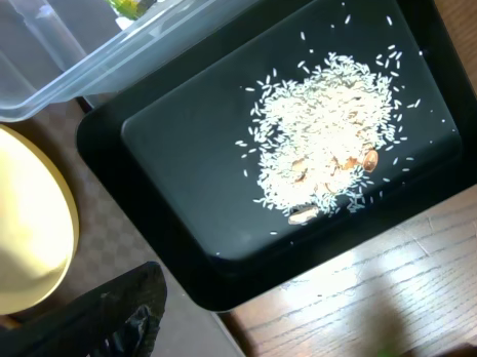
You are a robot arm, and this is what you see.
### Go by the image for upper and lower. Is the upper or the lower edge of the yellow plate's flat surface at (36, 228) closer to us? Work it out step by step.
Normal (right, down, forward): [-0.21, 0.28, -0.94]
Result: the upper edge

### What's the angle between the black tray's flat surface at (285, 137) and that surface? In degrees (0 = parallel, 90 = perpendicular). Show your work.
Normal (right, down, forward): [-0.25, 0.28, -0.93]
Other normal: [-0.21, 0.28, -0.94]
Result: 2°

